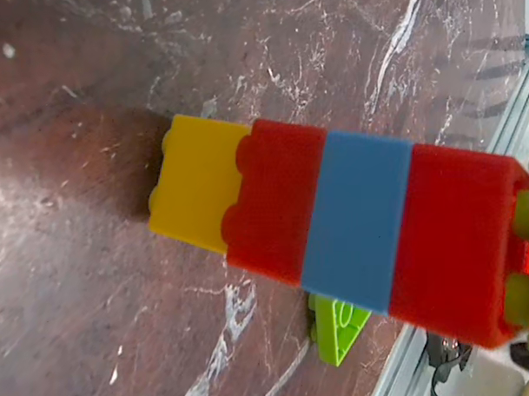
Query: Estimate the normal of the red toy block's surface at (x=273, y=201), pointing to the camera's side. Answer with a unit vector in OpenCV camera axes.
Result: [-0.53, -0.10, -0.84]
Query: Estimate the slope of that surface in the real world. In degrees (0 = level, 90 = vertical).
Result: 89 deg
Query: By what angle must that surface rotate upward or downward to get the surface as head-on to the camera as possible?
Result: turn it down by 7 deg
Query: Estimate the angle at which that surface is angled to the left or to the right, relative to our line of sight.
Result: left by 31 deg
